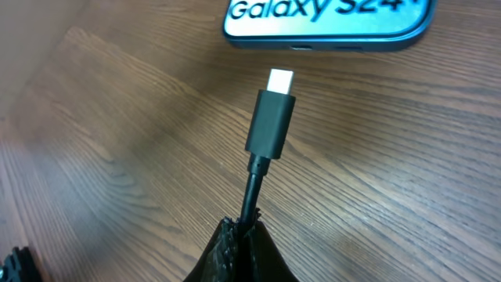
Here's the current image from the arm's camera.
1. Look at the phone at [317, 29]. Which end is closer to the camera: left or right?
The right end
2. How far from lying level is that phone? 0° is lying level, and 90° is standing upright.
1 degree
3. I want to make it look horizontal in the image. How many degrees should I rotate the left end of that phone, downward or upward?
Turn it 1 degree downward
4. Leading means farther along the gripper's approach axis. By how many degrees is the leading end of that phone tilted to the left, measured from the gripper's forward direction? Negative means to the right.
58
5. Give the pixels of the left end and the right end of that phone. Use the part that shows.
[223, 27] and [428, 31]
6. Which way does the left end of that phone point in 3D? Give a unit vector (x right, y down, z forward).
(-0.85, -0.23, 0.48)
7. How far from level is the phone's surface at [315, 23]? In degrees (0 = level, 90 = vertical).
9 degrees
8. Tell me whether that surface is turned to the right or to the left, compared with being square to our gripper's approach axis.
To the left
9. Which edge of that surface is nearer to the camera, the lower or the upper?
The lower edge
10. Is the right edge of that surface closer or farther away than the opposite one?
Closer
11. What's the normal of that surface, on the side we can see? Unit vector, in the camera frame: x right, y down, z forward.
(-0.45, -0.19, -0.87)
